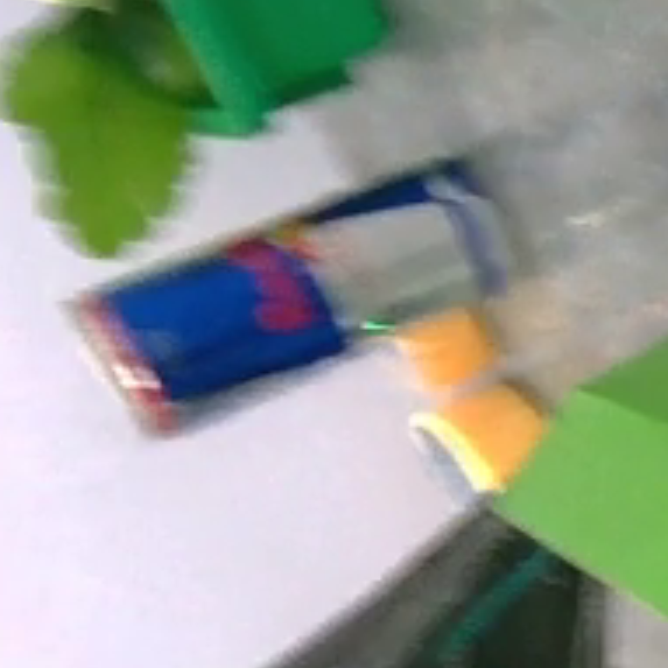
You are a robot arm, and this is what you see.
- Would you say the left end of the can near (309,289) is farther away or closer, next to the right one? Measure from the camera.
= Closer.
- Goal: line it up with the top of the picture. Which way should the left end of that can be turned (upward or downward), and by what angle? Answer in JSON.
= {"turn": "up", "degrees": 21}
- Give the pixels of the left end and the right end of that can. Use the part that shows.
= (103,370) and (496,216)
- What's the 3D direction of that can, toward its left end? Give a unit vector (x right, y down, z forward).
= x=-0.88, y=0.42, z=-0.22
